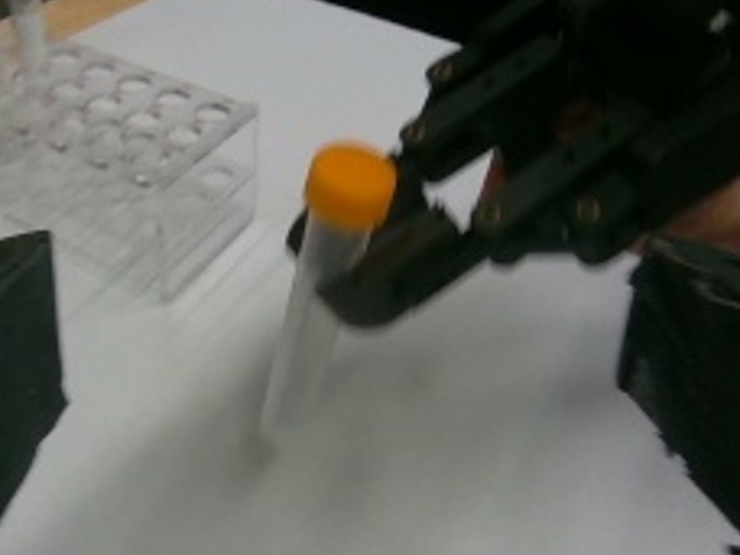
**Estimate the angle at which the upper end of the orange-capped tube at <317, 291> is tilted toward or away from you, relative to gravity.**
toward by 1 deg

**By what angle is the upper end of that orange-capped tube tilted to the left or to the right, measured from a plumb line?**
right by 5 deg

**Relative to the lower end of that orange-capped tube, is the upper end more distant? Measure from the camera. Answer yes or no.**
no

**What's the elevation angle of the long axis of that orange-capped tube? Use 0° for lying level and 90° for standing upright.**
85 deg

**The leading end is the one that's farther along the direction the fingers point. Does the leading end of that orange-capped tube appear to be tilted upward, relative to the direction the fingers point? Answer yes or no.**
no

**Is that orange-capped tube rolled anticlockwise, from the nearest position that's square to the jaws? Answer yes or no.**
no

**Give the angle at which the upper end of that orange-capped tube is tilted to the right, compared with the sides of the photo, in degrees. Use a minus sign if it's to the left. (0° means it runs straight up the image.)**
15

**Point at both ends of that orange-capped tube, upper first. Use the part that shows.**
<357, 144> and <277, 441>

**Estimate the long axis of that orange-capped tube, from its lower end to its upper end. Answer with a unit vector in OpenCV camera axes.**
[0.23, -0.69, -0.69]

